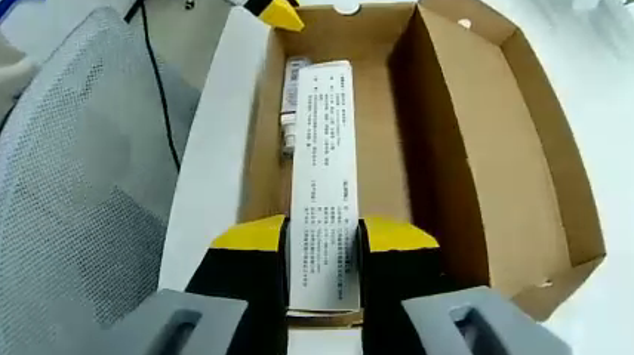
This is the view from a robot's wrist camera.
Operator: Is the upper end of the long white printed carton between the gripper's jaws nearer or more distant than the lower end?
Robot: more distant
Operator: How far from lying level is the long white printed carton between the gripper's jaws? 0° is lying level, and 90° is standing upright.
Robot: 4°
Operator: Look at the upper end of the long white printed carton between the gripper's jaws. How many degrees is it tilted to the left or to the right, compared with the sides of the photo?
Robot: 1° to the right
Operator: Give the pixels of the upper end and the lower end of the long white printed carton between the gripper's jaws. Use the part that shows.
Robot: (326, 61) and (321, 311)
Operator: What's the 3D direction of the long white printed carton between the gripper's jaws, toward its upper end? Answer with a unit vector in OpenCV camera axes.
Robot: [0.03, -0.95, 0.32]
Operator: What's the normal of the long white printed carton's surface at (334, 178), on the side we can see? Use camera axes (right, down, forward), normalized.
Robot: [-0.15, -0.31, -0.94]
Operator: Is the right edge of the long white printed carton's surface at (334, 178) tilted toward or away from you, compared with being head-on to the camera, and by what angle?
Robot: 6° toward me
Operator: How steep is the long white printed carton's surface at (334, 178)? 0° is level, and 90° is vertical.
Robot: 6°
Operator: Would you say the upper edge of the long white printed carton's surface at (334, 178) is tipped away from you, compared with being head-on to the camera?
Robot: yes
